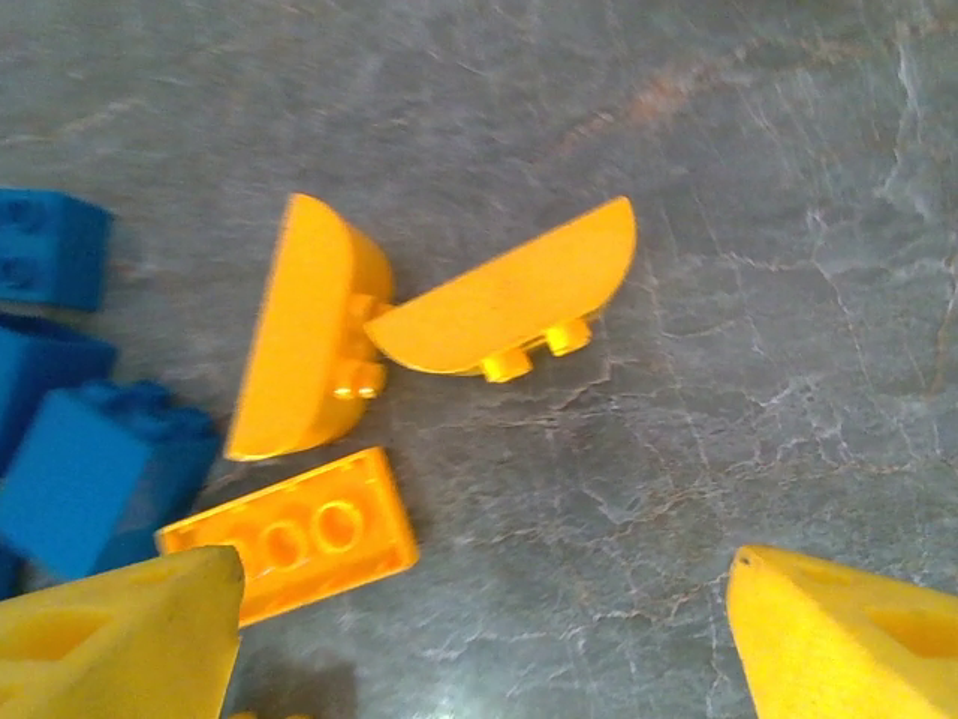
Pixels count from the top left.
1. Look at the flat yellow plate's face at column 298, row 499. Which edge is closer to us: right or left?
Right
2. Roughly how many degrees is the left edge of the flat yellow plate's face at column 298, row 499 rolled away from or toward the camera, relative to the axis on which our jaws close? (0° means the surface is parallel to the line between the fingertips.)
8° away
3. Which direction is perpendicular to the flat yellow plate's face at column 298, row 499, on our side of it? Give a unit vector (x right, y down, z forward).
(-0.14, -0.02, -0.99)
